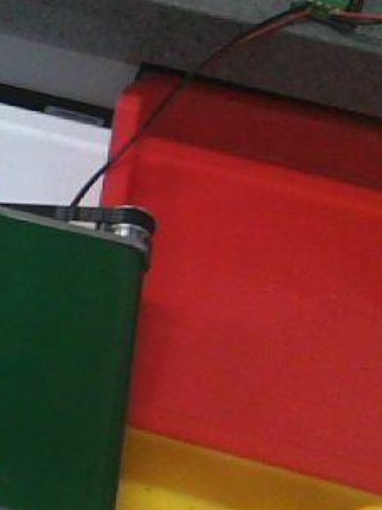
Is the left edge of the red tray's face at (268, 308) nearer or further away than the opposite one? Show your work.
Normal (right, down, forward): [0.36, -0.63, -0.69]
Result: nearer

